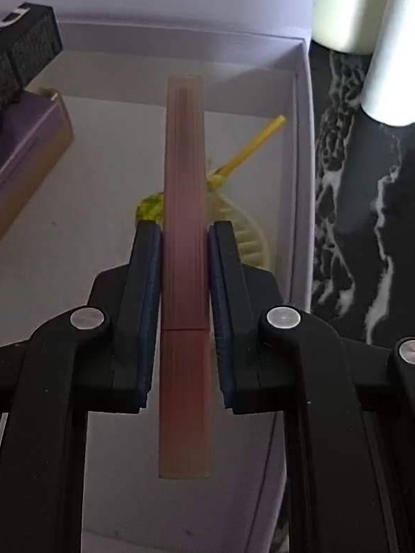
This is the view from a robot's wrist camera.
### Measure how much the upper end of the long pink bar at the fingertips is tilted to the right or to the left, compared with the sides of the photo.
0°

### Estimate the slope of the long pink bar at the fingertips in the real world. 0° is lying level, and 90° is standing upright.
2°

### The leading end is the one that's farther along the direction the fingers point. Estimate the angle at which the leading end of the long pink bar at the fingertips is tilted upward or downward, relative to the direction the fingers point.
upward by 31°

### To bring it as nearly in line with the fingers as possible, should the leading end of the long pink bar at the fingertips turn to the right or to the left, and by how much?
0°

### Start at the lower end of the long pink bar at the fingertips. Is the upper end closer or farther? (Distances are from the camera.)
farther

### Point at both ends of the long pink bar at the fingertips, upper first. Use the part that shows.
[185, 77] and [185, 479]

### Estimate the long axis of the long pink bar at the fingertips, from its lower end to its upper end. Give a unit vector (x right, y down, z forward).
x=-0.03, y=-0.91, z=0.40

